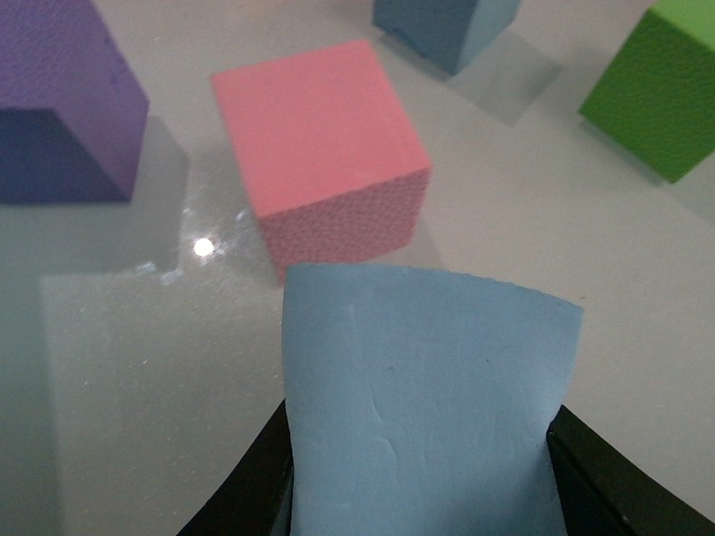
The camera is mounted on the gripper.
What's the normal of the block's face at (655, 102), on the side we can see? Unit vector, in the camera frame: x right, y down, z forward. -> x=-0.72, y=0.64, z=-0.26
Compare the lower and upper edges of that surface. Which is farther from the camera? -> The lower edge
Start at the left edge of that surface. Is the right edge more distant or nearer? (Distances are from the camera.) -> Nearer
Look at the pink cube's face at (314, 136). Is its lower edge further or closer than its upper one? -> Closer
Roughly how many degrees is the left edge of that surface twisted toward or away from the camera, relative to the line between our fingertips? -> 0 degrees
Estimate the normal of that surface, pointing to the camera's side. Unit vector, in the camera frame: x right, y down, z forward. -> x=0.03, y=-0.40, z=-0.92
